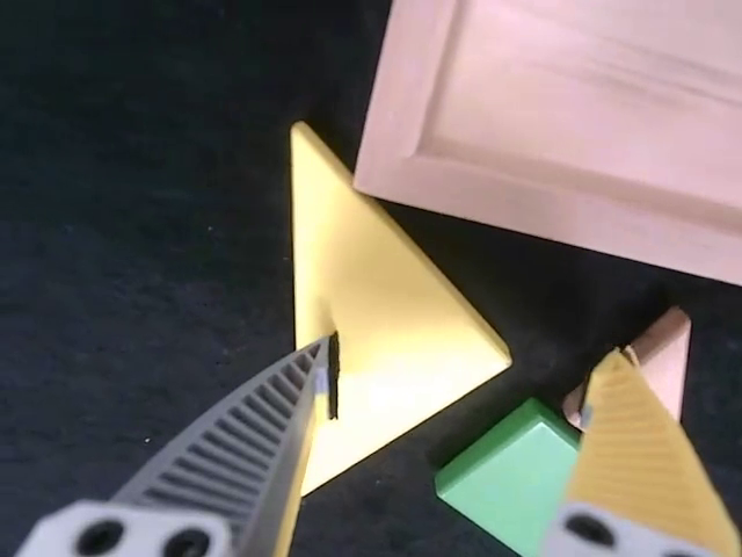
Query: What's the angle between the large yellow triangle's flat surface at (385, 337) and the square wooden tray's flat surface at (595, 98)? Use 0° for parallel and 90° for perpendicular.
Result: 2°.
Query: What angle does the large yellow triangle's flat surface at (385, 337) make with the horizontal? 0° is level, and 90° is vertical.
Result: 1°.
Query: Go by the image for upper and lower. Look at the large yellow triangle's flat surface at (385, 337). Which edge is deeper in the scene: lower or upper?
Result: The lower edge.
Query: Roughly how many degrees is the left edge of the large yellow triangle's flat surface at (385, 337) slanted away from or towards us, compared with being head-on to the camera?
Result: Away from us by 1°.
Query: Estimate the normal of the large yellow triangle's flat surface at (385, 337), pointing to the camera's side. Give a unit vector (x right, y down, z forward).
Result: x=-0.04, y=0.42, z=-0.91
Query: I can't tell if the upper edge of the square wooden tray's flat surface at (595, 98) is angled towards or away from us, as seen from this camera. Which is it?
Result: Towards us.
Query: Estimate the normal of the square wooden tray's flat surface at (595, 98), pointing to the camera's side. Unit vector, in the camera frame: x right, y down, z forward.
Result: x=0.00, y=0.44, z=-0.90
